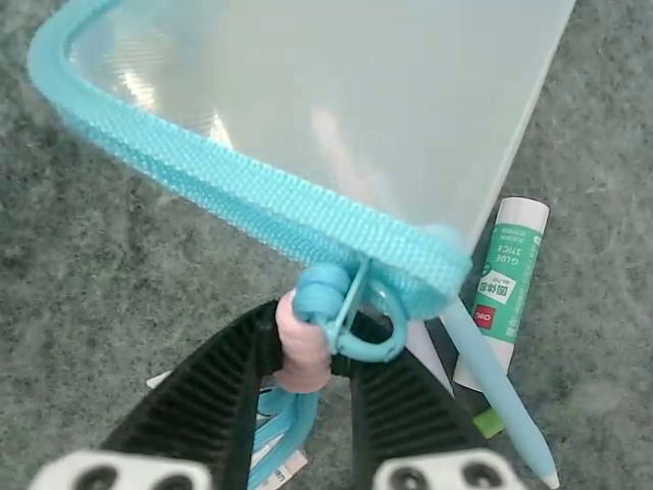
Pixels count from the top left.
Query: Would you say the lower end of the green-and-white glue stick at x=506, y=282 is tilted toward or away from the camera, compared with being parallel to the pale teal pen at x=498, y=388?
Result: Toward the camera
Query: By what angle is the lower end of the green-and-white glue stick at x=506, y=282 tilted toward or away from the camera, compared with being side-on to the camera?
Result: 7 deg toward the camera
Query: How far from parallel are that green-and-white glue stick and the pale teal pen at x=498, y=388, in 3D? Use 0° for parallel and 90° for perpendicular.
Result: 46 deg
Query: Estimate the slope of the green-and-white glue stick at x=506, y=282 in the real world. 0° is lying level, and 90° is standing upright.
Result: 0 deg
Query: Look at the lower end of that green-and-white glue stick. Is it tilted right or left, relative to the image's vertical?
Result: Left
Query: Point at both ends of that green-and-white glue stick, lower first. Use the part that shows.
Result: x=488, y=366 and x=525, y=198
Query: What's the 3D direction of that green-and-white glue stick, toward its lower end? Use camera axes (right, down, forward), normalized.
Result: x=-0.25, y=0.96, z=-0.11
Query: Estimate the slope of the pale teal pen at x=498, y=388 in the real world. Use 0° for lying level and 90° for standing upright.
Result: 4 deg
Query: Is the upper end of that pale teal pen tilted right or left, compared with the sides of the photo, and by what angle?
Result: 31 deg left
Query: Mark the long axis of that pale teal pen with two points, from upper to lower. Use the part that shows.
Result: x=446, y=305 and x=558, y=487
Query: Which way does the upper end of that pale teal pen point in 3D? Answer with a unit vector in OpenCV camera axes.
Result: x=-0.51, y=-0.86, z=0.06
